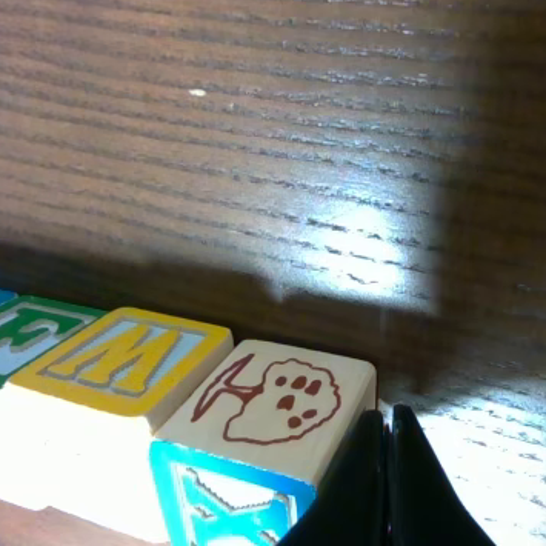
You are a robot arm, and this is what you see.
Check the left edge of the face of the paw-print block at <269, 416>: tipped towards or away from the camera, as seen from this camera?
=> Away from the camera.
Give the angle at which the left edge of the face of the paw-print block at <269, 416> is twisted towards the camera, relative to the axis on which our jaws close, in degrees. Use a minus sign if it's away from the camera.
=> 0
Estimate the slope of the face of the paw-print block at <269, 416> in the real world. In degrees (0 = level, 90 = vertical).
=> 82 degrees.
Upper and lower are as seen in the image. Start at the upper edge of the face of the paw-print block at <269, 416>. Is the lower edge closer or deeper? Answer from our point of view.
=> Closer.
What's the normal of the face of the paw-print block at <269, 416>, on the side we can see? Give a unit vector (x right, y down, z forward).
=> (-0.09, -0.85, -0.51)
